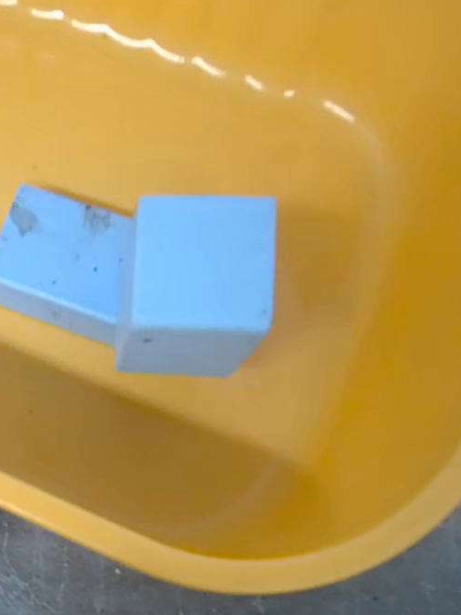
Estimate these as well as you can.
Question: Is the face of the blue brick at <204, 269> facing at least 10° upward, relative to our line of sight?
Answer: Yes.

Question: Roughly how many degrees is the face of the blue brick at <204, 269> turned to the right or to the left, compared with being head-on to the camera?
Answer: 15° to the right.

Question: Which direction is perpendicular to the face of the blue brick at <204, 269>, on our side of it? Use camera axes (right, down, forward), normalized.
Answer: (0.27, -0.40, -0.88)

